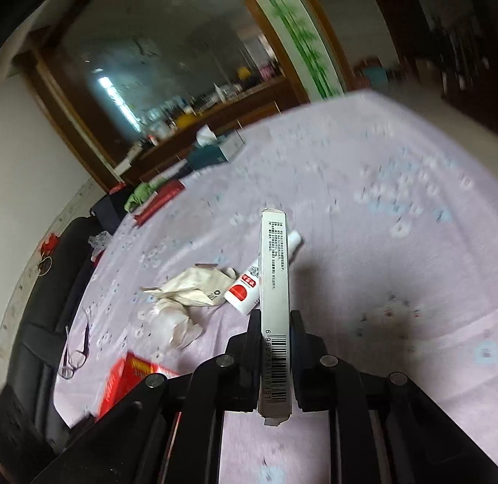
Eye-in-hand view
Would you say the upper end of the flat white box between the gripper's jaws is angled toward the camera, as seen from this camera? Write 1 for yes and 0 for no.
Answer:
0
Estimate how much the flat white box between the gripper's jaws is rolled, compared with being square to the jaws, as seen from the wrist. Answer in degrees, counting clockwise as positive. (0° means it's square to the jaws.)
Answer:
-1
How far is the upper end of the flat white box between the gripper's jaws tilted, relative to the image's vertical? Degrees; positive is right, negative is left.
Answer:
-1
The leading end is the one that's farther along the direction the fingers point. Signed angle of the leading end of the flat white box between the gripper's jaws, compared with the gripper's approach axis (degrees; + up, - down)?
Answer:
49
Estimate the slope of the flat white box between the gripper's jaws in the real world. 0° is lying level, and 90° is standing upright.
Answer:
14 deg
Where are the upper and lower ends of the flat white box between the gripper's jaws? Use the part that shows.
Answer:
column 272, row 208 and column 276, row 426
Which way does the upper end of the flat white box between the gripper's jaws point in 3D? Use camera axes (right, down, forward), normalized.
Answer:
x=0.03, y=-0.87, z=0.50
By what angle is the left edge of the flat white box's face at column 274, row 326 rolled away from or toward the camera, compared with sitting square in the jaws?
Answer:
8 deg toward
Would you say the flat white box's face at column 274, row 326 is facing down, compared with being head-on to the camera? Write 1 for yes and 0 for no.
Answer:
0
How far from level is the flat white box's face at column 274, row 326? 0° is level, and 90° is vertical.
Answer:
36 deg
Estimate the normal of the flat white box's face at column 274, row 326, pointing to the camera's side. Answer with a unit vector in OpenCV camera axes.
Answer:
x=0.06, y=-0.49, z=-0.87
